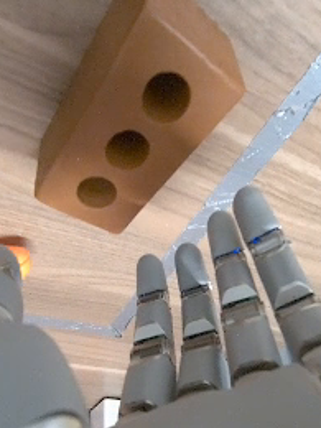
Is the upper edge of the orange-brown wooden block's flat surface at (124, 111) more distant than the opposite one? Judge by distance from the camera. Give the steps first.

Normal (right, down, forward): [0.06, 0.72, -0.69]
Result: No

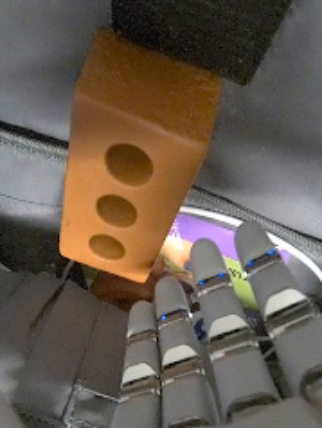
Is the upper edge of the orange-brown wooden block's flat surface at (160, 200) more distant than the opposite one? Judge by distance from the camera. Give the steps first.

Normal (right, down, forward): [-0.18, 0.73, -0.66]
Result: No

